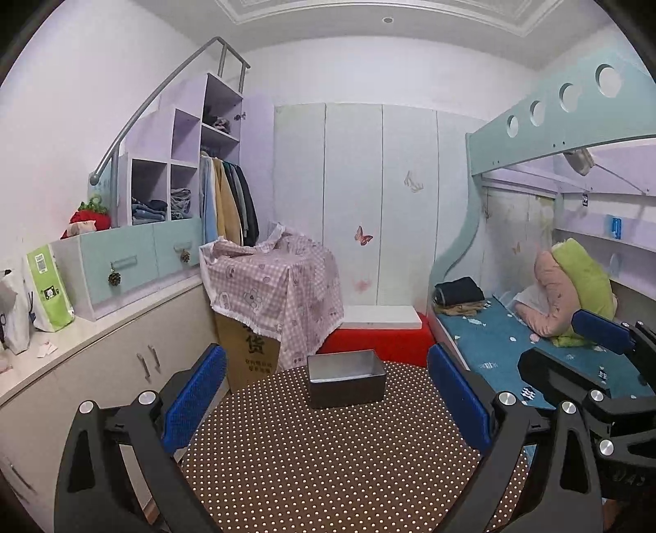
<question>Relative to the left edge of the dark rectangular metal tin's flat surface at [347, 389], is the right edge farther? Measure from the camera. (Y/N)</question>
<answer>Y</answer>
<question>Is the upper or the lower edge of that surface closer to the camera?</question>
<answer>upper</answer>
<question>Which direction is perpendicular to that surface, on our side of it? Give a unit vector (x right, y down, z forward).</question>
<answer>(0.13, 0.19, -0.97)</answer>
